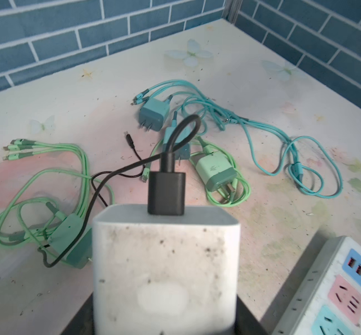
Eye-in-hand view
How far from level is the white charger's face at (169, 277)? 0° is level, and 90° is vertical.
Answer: 35 degrees
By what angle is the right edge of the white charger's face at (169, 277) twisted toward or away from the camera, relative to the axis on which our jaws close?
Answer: toward by 3 degrees
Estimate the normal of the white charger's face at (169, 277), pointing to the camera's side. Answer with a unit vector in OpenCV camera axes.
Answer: (0.06, 0.02, -1.00)
